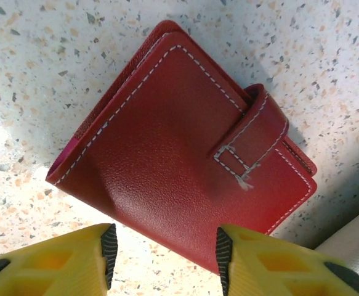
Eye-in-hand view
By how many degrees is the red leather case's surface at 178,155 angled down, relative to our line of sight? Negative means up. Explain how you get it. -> Normal (right, down, forward): (0.26, 0.33, -0.91)
Result: 22
